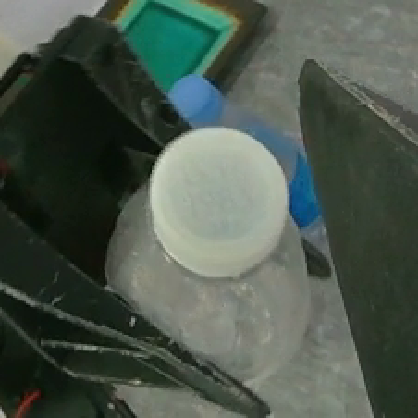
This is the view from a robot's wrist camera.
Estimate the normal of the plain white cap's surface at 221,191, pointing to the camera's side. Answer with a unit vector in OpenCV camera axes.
(0.07, -0.27, -0.96)
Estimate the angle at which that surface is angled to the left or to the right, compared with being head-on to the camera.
right by 5 deg
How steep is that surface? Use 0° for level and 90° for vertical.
31 deg
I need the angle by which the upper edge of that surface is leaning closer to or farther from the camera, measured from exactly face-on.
farther by 17 deg
